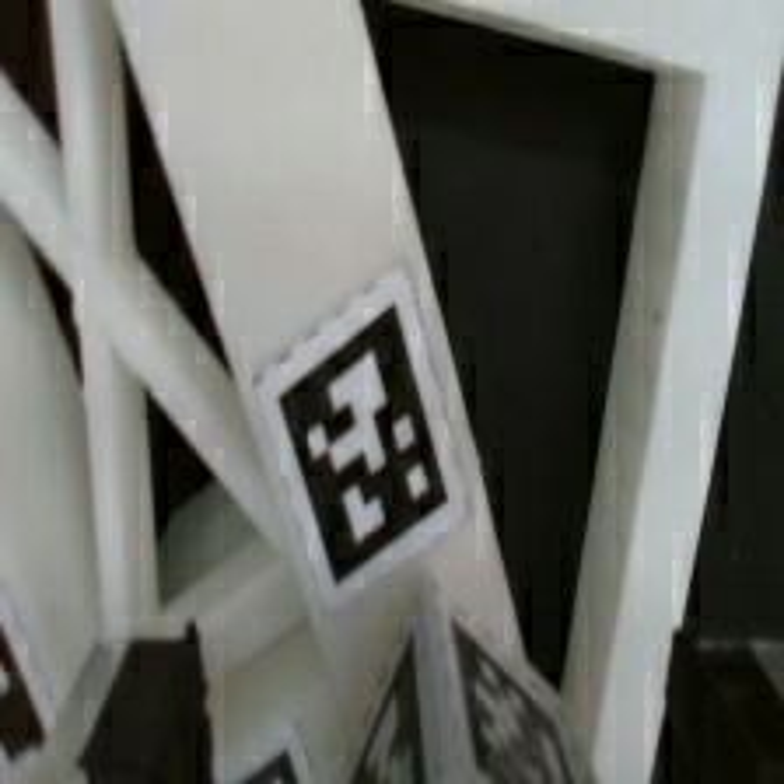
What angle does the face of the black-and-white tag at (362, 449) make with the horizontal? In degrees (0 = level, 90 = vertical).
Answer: 2 degrees.
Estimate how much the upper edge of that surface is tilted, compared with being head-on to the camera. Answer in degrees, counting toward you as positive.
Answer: 20
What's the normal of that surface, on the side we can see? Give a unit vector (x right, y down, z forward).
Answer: x=-0.02, y=0.29, z=-0.96
